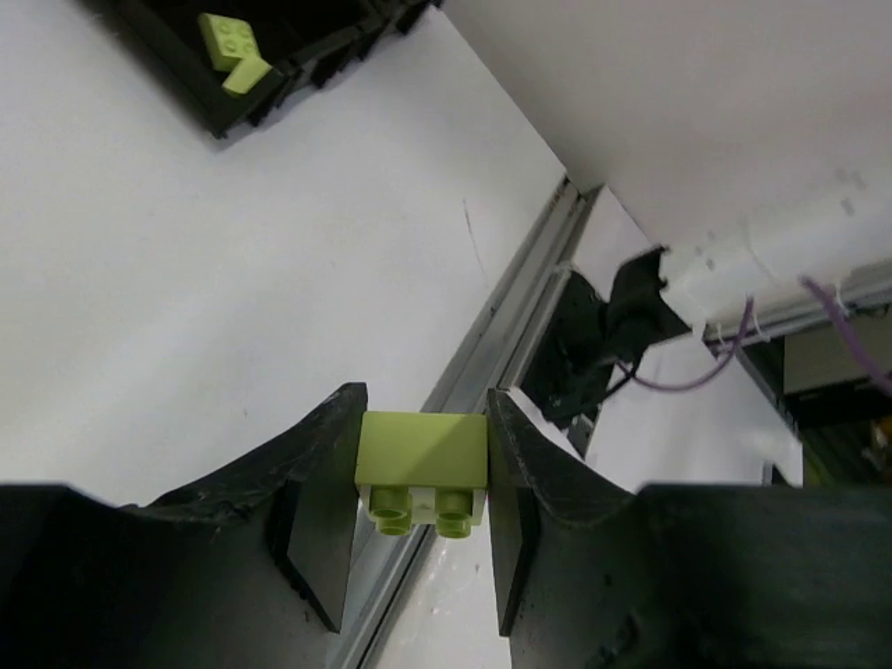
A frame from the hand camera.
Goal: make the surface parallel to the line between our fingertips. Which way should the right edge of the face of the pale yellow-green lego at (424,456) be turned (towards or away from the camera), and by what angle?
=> 0°
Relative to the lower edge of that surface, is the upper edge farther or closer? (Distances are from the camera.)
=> farther
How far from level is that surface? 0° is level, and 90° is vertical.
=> 38°
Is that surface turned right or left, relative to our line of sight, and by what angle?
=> 2° left
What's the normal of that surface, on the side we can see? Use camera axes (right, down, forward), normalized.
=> [0.01, -0.48, -0.88]
